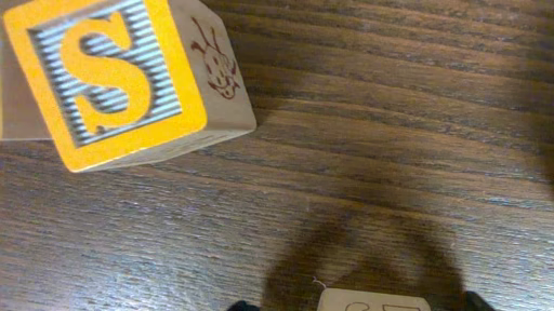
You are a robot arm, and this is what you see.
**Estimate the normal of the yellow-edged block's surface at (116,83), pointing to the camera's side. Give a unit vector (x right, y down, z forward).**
x=-0.23, y=0.07, z=-0.97

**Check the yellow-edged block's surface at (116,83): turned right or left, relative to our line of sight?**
Left.

